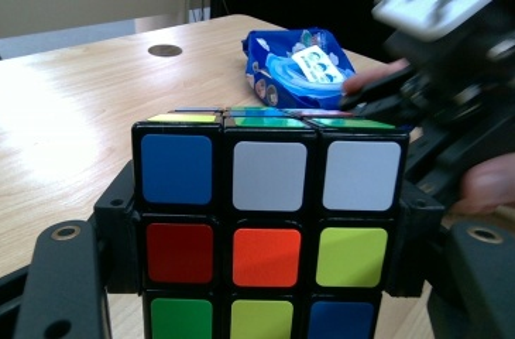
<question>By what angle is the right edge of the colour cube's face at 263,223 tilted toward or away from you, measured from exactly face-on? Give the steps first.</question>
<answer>Normal (right, down, forward): (0.08, 0.21, -0.97)
Result: Away from me by 6°.</answer>
